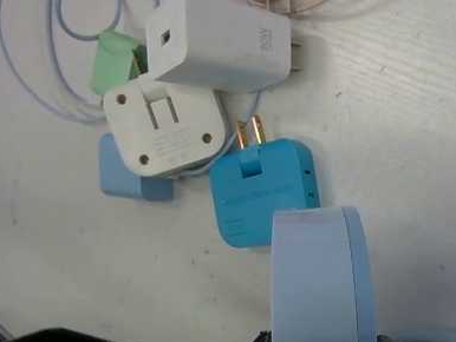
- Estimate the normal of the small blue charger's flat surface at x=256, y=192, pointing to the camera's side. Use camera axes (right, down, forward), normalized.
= [-0.65, -0.03, -0.76]
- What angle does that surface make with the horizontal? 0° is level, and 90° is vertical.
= 0 degrees.
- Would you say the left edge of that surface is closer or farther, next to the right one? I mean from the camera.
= Farther.
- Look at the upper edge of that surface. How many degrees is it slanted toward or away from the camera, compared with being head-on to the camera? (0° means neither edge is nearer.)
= 0 degrees.
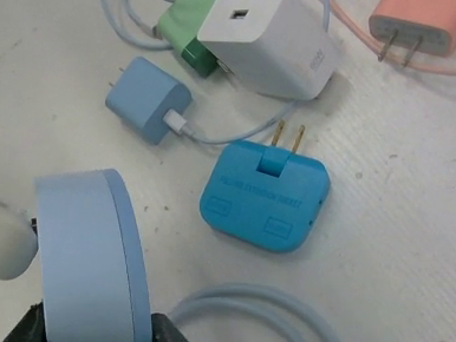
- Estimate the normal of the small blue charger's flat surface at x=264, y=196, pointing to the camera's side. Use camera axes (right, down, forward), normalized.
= [-0.30, -0.32, -0.90]
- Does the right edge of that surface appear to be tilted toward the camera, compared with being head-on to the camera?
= Yes.
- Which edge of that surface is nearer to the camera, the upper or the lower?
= Lower.
